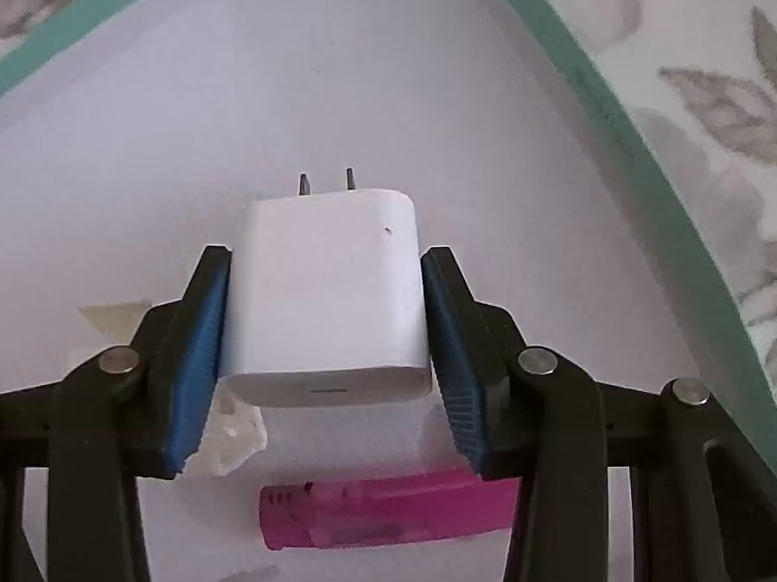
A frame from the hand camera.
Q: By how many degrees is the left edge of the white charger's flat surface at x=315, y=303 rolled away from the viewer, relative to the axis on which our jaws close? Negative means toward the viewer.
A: 9
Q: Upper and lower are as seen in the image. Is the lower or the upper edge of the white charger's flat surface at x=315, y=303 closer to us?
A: the lower edge
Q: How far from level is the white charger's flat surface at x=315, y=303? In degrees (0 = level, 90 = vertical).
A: 20°
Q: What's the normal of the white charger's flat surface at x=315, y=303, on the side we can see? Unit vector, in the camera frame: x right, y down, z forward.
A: x=-0.05, y=-0.36, z=-0.93
